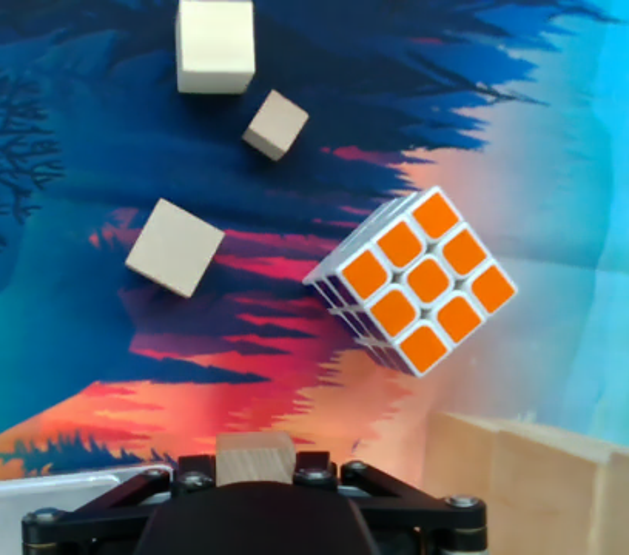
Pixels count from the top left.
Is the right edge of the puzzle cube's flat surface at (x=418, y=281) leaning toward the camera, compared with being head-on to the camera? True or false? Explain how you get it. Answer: Normal (right, down, forward): (0.25, -0.04, -0.97)
Result: false
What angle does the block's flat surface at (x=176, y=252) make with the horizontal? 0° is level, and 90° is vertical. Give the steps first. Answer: Normal (right, down, forward): (0.25, -0.04, -0.97)
Up: (0.26, -0.04, -0.97)
Result: 1 deg
